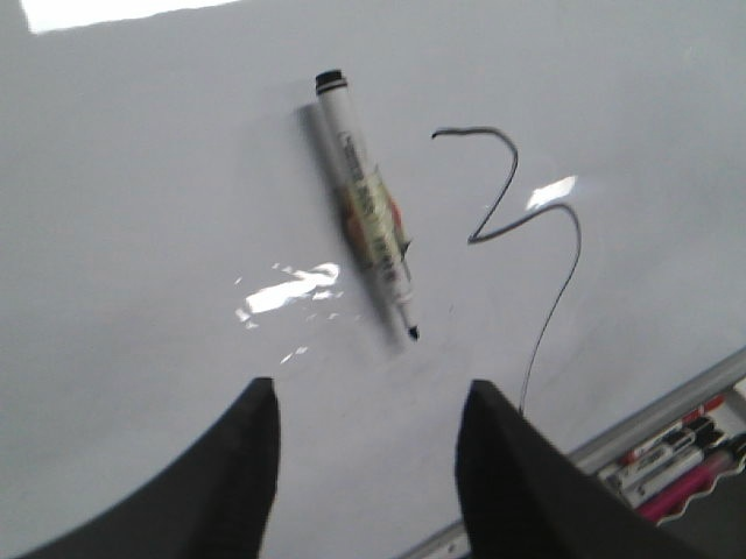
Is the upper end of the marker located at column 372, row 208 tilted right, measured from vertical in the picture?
no
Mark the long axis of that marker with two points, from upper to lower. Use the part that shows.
column 327, row 71 and column 415, row 339
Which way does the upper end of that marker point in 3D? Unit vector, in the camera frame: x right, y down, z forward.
x=-0.31, y=-0.92, z=-0.23
